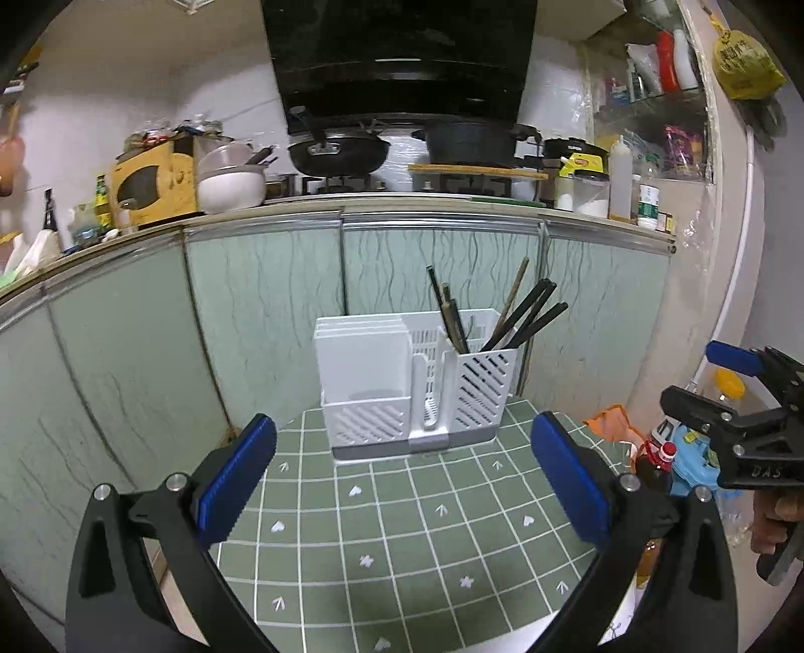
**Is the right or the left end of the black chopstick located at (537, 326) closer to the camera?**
the right end

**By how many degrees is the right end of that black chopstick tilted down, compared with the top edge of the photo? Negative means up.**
-37

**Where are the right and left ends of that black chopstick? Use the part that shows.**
(567, 303) and (506, 348)

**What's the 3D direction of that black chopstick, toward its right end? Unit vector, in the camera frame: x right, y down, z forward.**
[0.52, -0.54, -0.66]

